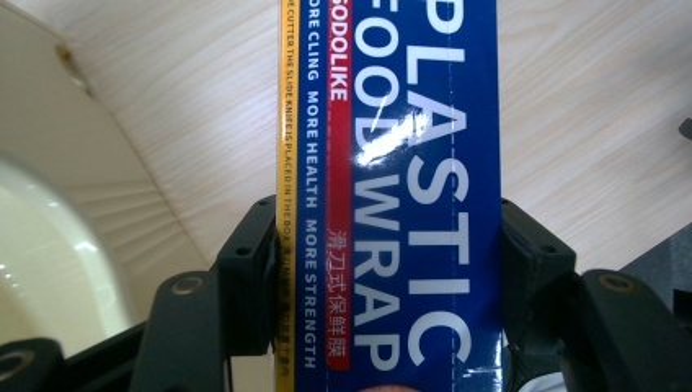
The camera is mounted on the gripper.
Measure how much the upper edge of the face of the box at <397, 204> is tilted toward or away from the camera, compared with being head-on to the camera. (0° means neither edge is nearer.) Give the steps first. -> Normal (right, down, forward): (0.05, -0.10, -0.99)
Result: 4 degrees away
